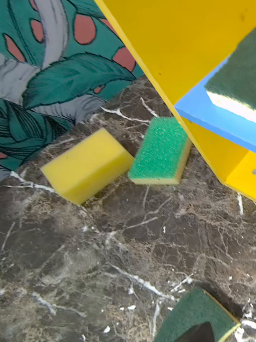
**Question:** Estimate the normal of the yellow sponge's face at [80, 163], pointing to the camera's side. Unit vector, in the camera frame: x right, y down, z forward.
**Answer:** [-0.55, -0.54, -0.64]

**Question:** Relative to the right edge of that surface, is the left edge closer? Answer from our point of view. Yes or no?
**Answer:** No

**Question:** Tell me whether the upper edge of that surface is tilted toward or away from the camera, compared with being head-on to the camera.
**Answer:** Away

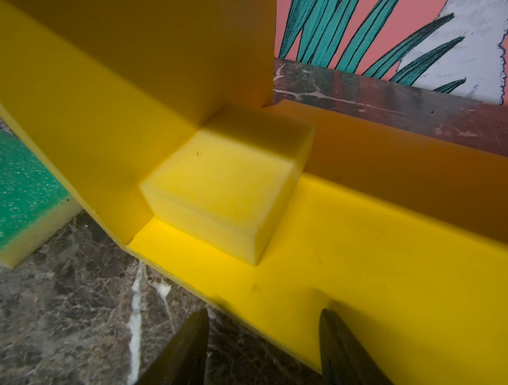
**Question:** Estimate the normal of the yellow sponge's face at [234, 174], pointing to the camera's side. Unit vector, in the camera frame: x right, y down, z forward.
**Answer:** [-0.02, -0.66, -0.75]

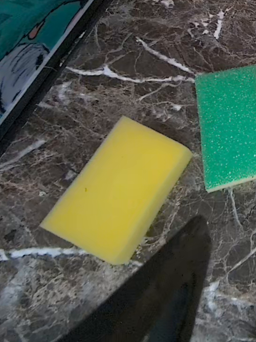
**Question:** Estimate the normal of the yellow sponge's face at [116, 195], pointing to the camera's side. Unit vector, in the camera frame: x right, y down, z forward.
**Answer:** [-0.34, -0.20, -0.92]

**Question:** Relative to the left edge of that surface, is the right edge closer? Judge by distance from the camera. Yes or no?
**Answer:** Yes

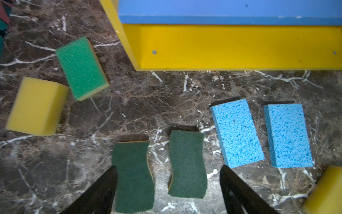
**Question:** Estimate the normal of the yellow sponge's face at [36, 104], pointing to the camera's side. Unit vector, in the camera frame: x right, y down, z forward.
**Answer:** [0.08, -0.14, -0.99]

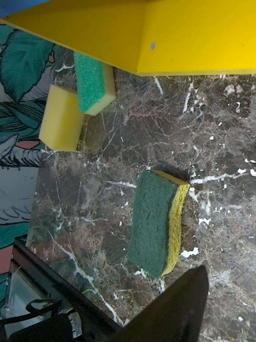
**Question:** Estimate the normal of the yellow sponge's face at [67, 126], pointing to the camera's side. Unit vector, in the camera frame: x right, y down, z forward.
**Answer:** [0.40, 0.33, -0.85]

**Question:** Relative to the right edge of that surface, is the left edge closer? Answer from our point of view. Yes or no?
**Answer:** Yes

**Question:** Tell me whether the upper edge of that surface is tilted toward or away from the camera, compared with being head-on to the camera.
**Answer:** Toward

